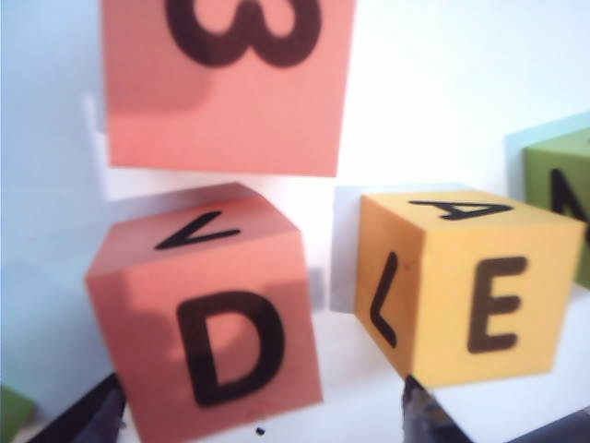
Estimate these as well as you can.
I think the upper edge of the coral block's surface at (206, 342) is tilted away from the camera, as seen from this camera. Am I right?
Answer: Nope
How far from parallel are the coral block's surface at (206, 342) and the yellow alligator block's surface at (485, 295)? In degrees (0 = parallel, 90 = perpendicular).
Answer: 1°
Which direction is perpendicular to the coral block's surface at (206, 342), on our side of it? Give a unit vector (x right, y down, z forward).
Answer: x=0.20, y=0.25, z=-0.95
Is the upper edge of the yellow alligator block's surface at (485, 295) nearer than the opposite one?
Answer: Yep
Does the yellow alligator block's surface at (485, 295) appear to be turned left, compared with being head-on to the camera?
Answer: Nope
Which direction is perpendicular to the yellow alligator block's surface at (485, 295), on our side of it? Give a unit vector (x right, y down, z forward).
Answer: x=0.18, y=0.26, z=-0.95
